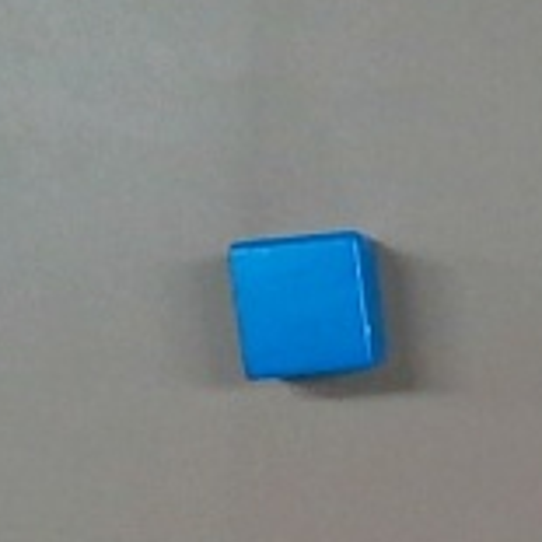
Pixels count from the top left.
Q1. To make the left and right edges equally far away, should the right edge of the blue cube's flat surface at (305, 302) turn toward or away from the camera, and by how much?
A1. Turn it away from the camera by 9°

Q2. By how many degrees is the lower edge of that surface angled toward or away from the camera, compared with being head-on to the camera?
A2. Away by 7°

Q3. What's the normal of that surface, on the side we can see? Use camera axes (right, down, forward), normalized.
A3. [-0.18, 0.10, -0.98]

